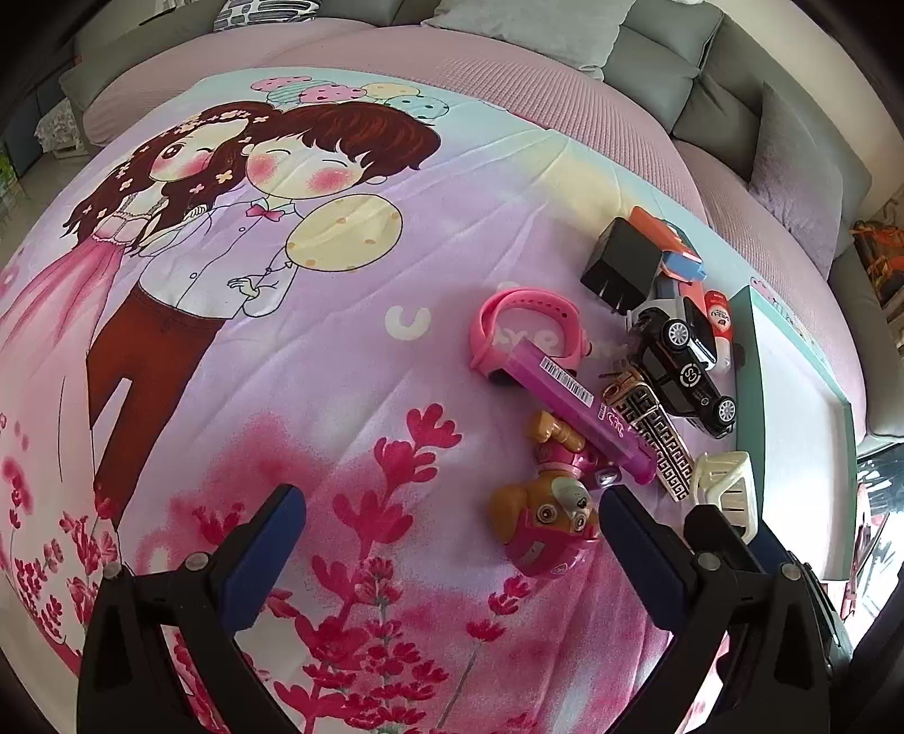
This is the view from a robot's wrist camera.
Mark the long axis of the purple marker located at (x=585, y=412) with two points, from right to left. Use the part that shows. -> (x=656, y=475) and (x=510, y=352)
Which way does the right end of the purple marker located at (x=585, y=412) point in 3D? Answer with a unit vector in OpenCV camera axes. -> [0.79, 0.61, -0.02]
